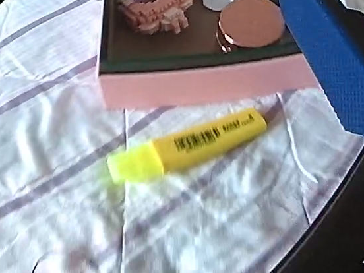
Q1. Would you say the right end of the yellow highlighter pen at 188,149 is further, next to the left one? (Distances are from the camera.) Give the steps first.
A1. Ends: right 265,117; left 109,173
Axis, left to right (right, down, forward): x=0.91, y=-0.33, z=0.24
Result: yep

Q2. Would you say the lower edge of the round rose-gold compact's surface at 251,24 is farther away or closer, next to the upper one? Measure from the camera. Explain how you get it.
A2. Normal (right, down, forward): x=0.03, y=-0.38, z=-0.93
Result: closer

